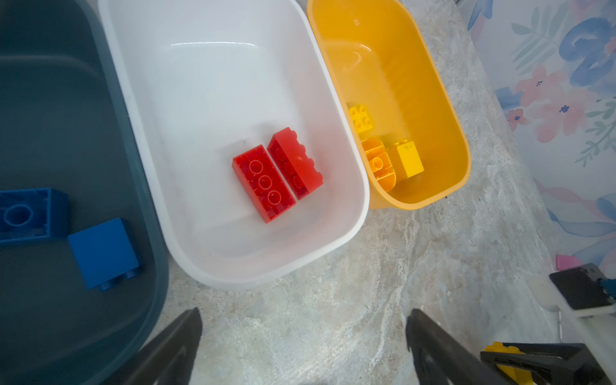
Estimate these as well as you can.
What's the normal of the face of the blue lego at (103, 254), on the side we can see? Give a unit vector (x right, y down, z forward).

[0.37, -0.22, -0.90]

